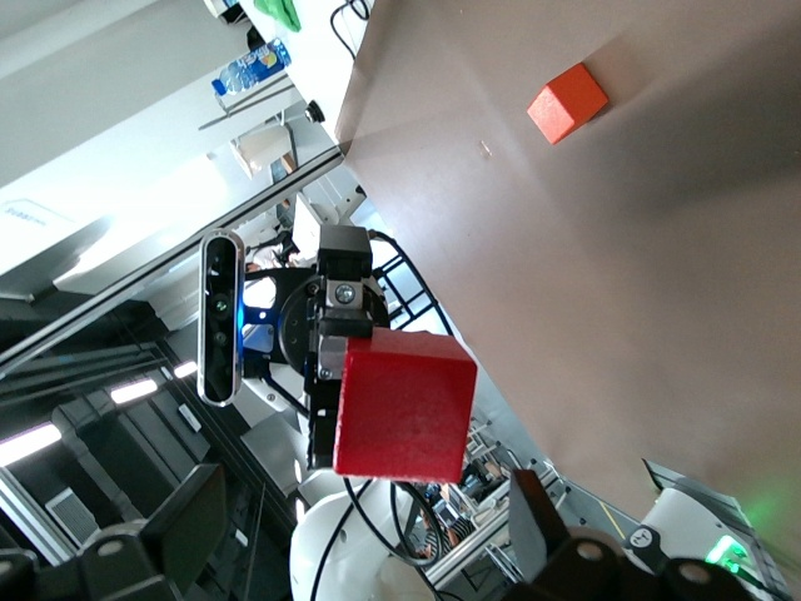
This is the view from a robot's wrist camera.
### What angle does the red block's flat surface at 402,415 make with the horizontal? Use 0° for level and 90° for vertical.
74 degrees.

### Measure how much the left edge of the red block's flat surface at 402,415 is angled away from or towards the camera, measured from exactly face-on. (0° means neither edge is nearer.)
2 degrees towards the camera.

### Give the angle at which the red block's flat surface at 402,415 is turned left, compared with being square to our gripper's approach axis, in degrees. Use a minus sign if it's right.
-2

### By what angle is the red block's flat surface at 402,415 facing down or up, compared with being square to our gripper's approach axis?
3 degrees down.

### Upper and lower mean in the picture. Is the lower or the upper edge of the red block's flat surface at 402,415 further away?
The lower edge.

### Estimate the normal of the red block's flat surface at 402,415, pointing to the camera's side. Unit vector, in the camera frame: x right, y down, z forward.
[0.03, 0.17, -0.99]

